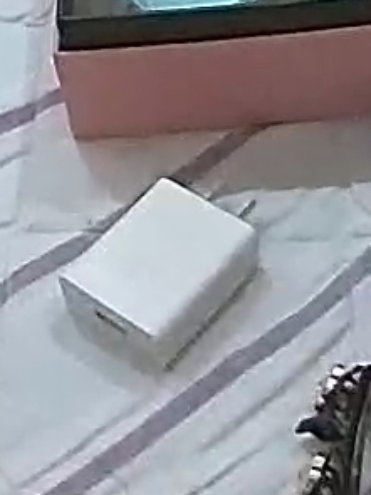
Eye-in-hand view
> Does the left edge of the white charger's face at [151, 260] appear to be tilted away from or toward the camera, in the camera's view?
away
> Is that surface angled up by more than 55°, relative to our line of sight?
nope
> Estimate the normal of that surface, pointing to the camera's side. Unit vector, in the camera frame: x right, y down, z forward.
(-0.12, -0.51, -0.85)
